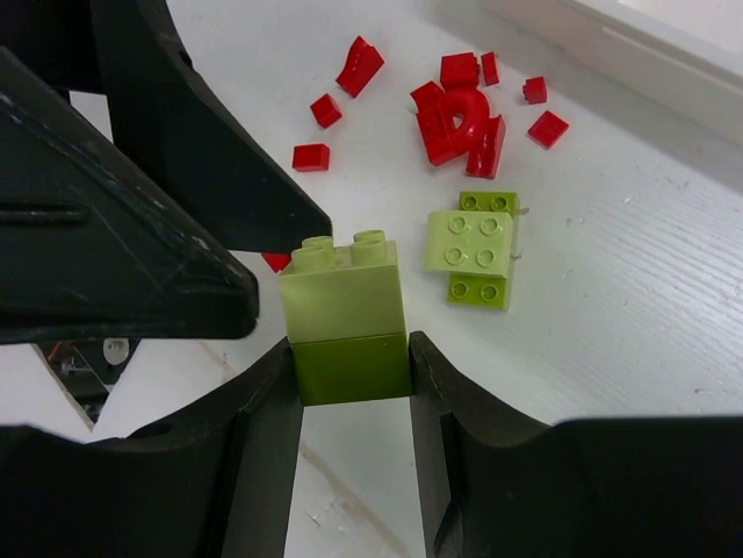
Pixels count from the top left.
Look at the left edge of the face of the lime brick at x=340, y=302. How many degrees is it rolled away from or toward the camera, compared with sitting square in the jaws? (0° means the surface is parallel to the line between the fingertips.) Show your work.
Normal (right, down, forward): x=-0.03, y=0.31, z=-0.95
Line between the fingertips: x=1.00, y=-0.01, z=-0.01
Result: away from the camera by 1 deg
